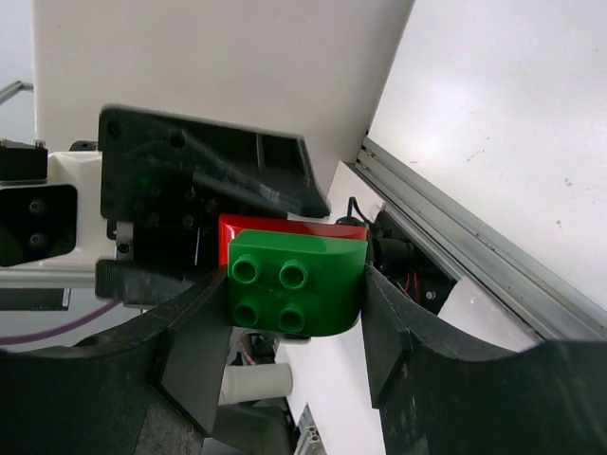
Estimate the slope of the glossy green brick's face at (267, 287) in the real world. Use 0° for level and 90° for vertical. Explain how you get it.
Normal (right, down, forward): (-0.08, 0.22, -0.97)
Up: (-0.91, -0.08, -0.40)
Result: 64°
